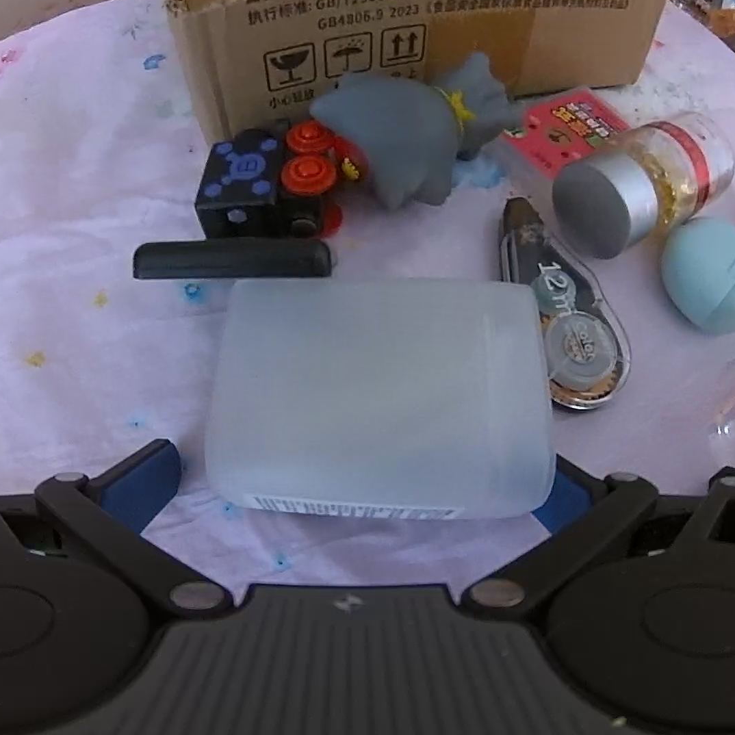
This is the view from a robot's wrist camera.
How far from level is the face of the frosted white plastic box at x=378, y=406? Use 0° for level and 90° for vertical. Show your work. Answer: Normal (right, down, forward): [-0.06, -0.33, -0.94]
Up: [0.05, -0.41, -0.91]
Result: 8 degrees.
